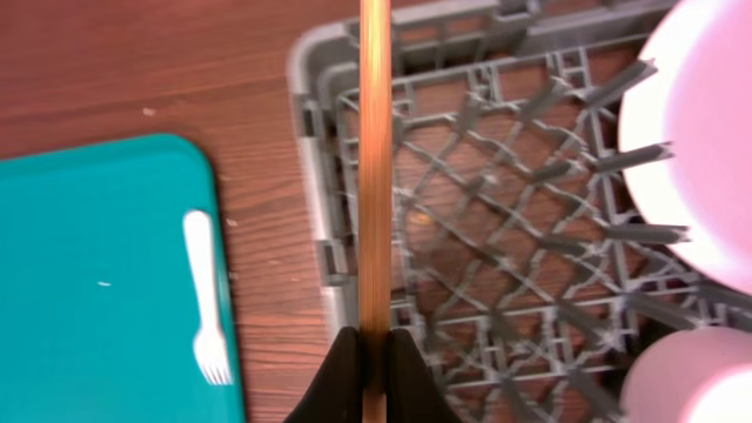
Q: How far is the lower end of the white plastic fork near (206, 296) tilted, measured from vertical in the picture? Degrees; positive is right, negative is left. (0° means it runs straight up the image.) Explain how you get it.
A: Ends: lower (215, 387); upper (198, 210)
Result: 6
